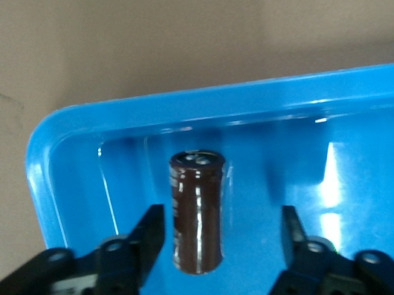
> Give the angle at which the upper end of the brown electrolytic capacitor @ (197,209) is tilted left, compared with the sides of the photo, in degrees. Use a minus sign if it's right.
-2
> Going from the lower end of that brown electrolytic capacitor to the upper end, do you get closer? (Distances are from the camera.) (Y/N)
Y
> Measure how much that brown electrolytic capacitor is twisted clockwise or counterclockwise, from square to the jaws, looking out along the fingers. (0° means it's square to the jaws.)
clockwise by 4 degrees
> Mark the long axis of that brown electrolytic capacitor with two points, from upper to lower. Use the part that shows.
(199,150) and (195,275)
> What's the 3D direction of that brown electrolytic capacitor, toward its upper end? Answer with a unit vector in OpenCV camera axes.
[0.02, -0.96, -0.27]
